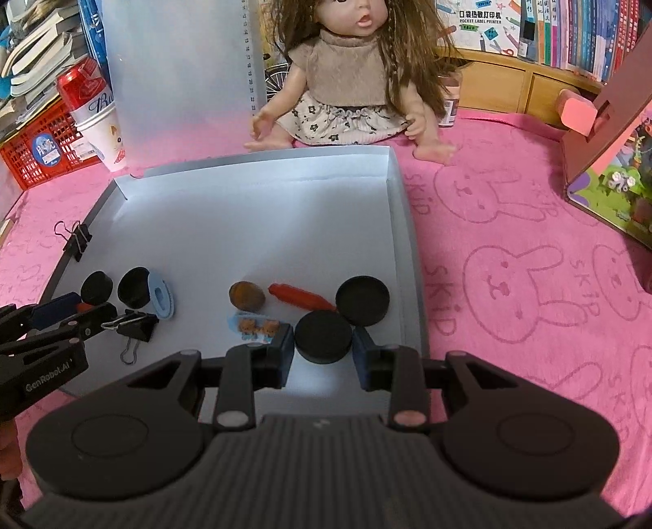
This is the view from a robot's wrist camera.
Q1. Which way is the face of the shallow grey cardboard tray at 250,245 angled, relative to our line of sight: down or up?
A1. up

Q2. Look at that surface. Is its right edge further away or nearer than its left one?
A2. nearer

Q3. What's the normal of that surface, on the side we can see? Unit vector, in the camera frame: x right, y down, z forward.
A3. [-0.09, -0.57, -0.82]

